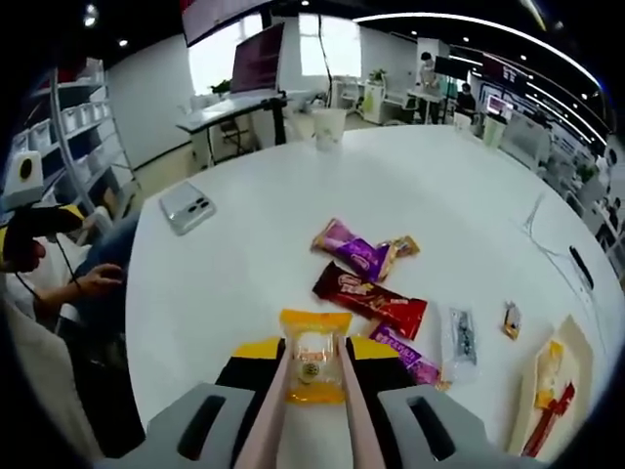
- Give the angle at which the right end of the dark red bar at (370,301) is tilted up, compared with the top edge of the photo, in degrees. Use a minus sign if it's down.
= -24
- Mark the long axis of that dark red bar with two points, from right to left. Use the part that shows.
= (421,323) and (318,277)
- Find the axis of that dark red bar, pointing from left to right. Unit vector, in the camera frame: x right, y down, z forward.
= (0.84, 0.35, -0.41)
